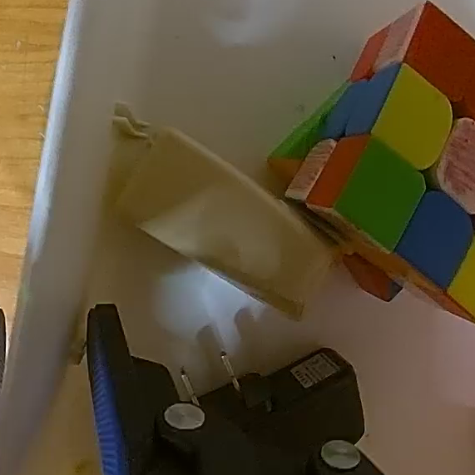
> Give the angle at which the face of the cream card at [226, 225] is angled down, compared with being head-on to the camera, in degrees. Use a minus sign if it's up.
9
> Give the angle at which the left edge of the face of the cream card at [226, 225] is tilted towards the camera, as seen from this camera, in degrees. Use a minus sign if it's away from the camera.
2
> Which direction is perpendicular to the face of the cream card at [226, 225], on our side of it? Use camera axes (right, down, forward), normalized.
[0.05, 0.18, -0.98]
